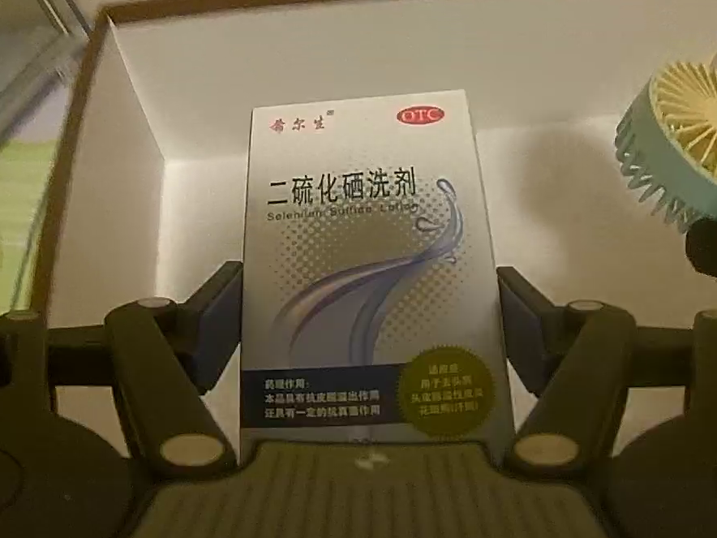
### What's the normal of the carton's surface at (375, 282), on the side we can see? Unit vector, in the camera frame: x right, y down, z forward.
[-0.08, -0.39, -0.92]

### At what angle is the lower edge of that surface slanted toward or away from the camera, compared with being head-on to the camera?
Toward the camera by 21 degrees

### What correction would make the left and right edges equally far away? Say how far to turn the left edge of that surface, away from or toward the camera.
Turn it toward the camera by 3 degrees

